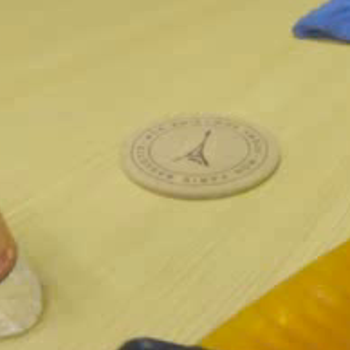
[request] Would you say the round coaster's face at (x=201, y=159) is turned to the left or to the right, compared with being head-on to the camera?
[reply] Left
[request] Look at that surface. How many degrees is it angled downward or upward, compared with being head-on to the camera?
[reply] Up by 55 deg
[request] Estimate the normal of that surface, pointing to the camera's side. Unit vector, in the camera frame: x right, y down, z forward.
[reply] [-0.13, -0.80, -0.58]
